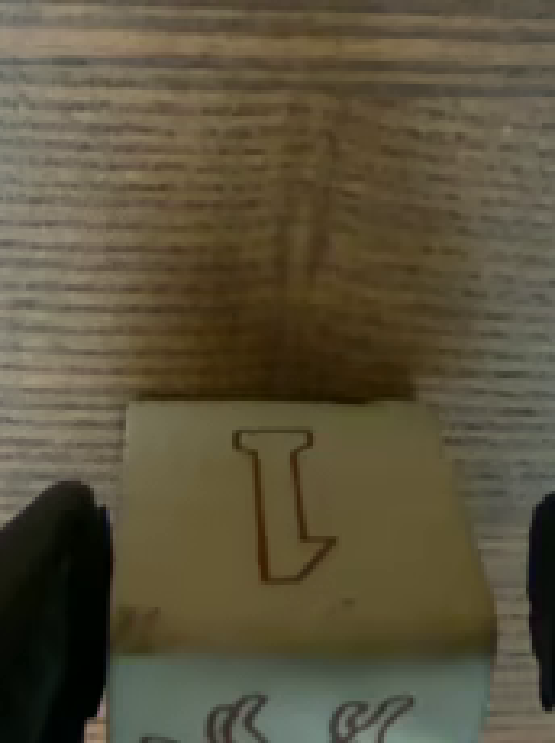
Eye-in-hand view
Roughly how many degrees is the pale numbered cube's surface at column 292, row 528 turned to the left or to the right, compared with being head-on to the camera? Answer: 7 deg right.
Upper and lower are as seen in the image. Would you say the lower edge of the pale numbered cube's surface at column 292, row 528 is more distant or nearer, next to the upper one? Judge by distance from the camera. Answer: Nearer.
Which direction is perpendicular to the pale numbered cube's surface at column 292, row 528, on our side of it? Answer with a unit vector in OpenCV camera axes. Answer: [0.08, -0.76, -0.64]
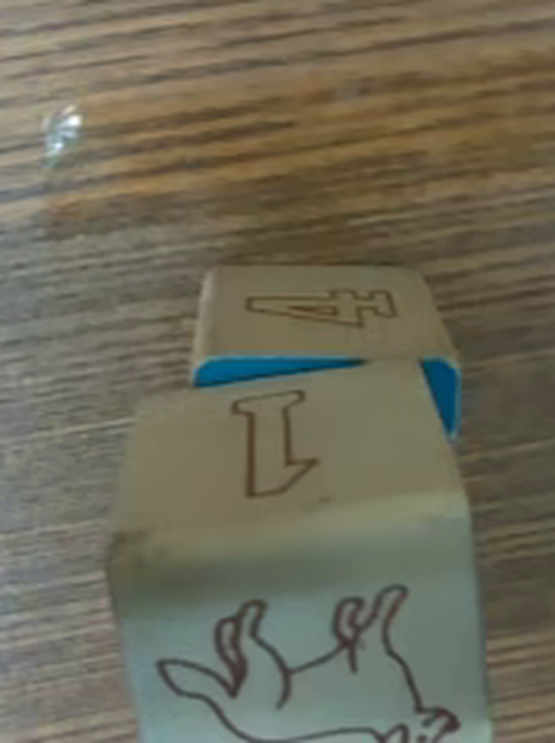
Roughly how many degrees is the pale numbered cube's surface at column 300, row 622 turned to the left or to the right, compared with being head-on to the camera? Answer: 2 deg right.
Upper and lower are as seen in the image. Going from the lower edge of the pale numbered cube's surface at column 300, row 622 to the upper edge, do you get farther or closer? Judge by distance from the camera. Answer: Closer.
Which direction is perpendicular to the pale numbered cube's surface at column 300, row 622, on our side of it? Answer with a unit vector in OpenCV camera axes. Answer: [0.00, 0.34, -0.94]
